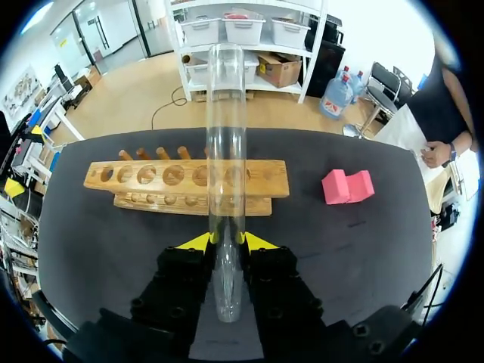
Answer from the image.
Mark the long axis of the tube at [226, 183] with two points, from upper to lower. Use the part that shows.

[226, 44] and [229, 322]

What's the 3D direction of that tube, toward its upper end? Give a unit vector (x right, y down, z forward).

x=0.00, y=-0.99, z=-0.12

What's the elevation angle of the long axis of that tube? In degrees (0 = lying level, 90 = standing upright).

30°.

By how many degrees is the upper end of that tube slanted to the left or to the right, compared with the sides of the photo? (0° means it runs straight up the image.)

Left by 1°.

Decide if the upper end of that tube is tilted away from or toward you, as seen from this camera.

Toward.

